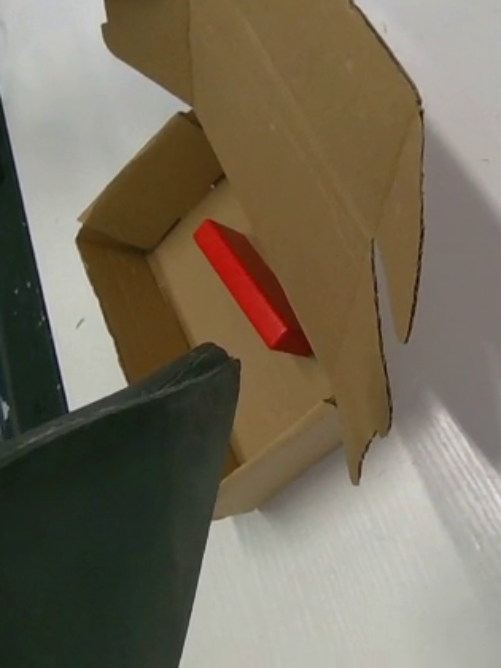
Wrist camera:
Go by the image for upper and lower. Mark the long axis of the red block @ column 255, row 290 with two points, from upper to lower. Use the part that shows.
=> column 209, row 218 and column 301, row 361
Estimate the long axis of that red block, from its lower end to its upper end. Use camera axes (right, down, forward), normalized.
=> x=-0.44, y=-0.73, z=0.53
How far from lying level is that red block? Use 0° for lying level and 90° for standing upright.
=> 0°
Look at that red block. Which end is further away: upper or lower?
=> the upper end
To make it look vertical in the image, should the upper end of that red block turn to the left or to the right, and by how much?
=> turn it to the right by 33°
